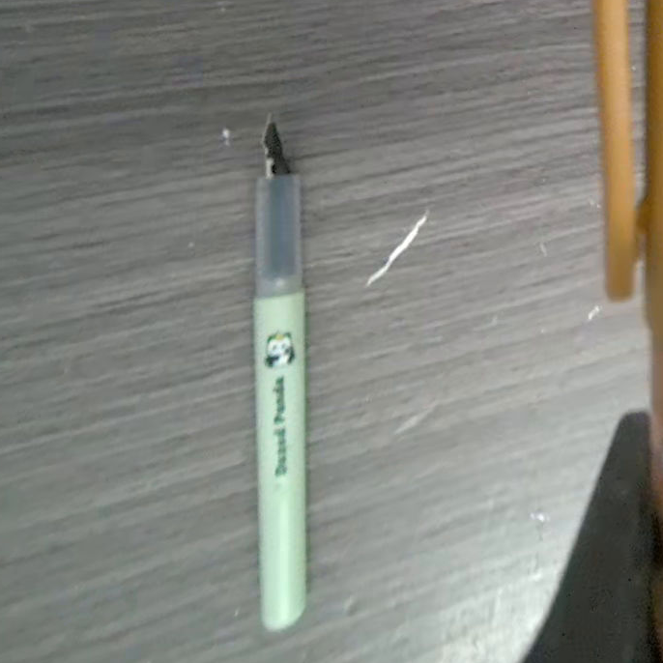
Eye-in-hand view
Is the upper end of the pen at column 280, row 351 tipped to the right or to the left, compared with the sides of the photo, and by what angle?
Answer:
Left by 1 deg.
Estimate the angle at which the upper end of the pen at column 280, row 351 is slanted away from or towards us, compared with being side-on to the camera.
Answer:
Towards by 11 deg.
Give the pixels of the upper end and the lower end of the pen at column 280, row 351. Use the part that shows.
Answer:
column 277, row 120 and column 283, row 629
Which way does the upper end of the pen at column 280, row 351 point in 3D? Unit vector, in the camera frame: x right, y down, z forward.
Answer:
x=-0.10, y=-0.98, z=-0.16
